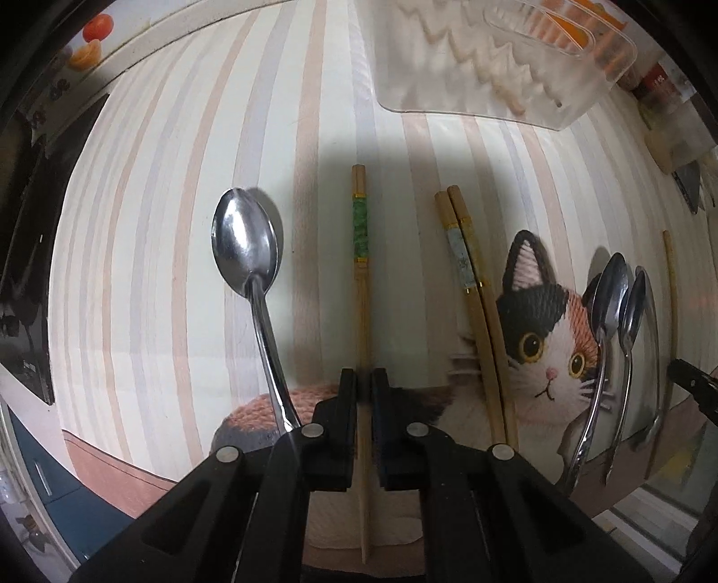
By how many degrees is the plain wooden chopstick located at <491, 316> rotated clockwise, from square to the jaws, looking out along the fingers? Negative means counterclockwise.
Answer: -15
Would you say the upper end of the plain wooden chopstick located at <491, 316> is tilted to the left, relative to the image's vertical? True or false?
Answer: True.
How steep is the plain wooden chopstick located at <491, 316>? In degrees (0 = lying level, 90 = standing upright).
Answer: 0°.
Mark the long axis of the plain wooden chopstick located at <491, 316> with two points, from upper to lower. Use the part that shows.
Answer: <450, 186> and <512, 451>
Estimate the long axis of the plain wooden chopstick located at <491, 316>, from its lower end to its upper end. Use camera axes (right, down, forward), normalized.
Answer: [-0.25, -0.96, 0.12]
